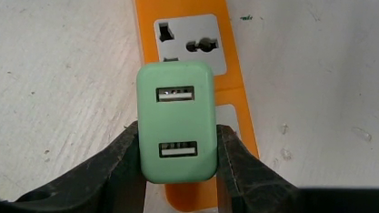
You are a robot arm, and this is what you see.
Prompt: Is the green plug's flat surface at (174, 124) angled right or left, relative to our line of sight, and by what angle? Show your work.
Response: Normal (right, down, forward): [0.05, -0.05, -1.00]
Result: 1 degree right

